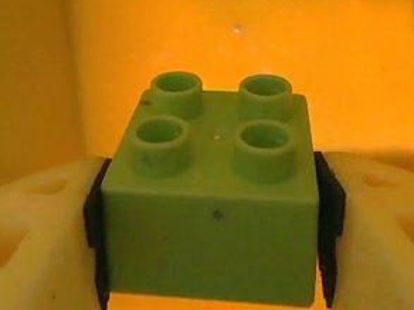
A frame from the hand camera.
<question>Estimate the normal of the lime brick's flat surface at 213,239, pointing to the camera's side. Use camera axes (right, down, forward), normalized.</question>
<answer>[-0.11, 0.54, -0.83]</answer>
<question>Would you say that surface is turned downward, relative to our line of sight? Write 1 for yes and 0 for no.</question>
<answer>1</answer>
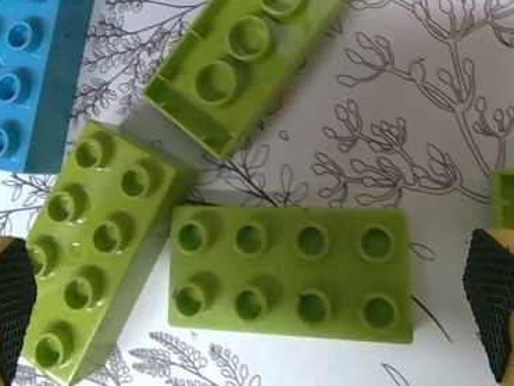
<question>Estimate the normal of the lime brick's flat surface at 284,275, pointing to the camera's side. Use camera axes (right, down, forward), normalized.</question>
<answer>[-0.22, 0.02, -0.97]</answer>
